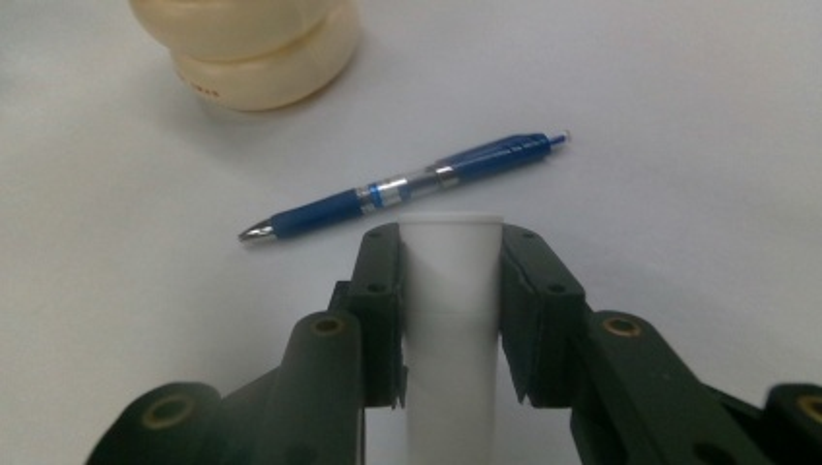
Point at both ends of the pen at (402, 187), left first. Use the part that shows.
(239, 240) and (566, 134)
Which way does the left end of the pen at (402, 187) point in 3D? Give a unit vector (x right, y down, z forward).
x=-0.95, y=0.31, z=-0.06
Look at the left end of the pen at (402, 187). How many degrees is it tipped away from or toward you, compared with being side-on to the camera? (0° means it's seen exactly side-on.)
5° toward
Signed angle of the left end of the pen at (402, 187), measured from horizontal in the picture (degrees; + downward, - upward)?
18
